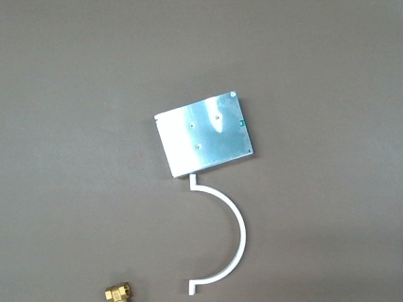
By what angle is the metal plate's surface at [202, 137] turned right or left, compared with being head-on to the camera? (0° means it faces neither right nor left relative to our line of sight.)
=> Left by 4 deg
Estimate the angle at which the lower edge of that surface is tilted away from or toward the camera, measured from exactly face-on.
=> Toward by 7 deg
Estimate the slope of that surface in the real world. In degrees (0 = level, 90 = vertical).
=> 0 deg
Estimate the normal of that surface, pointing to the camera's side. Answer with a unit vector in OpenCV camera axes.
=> (-0.07, -0.10, -0.99)
